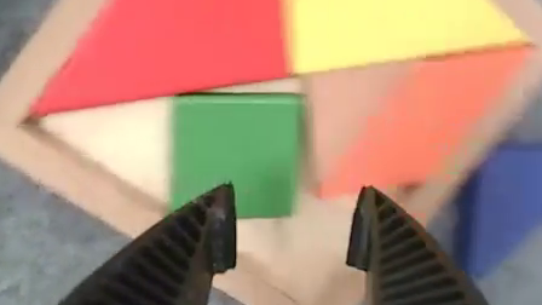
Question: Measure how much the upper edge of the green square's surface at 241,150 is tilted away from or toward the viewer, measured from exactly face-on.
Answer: Toward by 18 degrees.

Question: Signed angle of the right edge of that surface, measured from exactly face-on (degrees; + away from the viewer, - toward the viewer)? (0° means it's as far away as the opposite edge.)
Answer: 7

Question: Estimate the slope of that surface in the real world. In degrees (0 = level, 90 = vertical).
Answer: 2 degrees.

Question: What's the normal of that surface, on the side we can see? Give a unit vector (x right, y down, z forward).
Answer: (0.17, 0.31, -0.94)

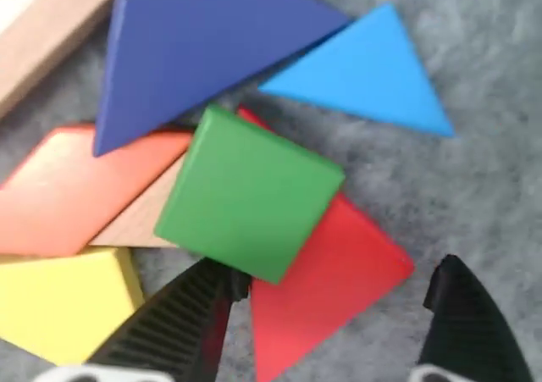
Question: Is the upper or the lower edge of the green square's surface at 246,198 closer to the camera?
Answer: Upper.

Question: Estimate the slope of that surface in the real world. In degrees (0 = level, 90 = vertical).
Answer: 2 degrees.

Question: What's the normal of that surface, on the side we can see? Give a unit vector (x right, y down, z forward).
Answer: (0.01, 0.43, -0.90)

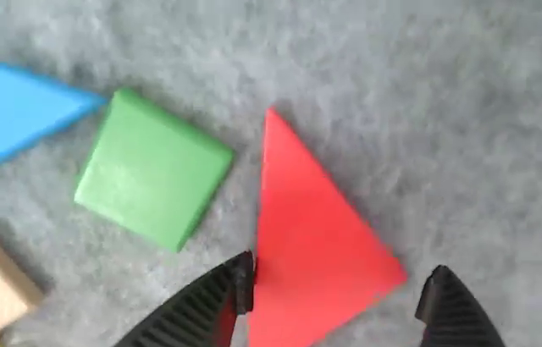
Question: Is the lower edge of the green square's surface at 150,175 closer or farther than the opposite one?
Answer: Farther.

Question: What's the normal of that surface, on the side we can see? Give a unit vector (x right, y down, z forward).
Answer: (0.00, 0.25, -0.97)

